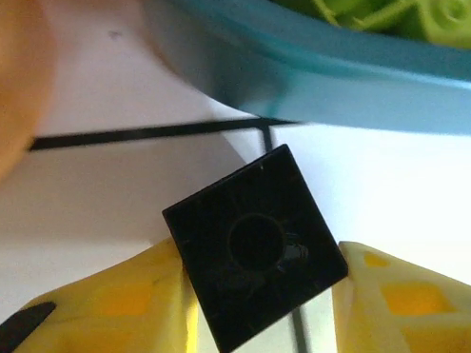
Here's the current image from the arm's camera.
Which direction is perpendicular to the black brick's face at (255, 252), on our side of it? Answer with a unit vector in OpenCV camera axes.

(0.01, -0.10, -0.99)

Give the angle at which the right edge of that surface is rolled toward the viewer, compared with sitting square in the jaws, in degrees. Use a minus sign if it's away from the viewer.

-4

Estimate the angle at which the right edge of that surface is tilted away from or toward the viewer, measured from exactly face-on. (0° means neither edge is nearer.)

Away by 3 degrees

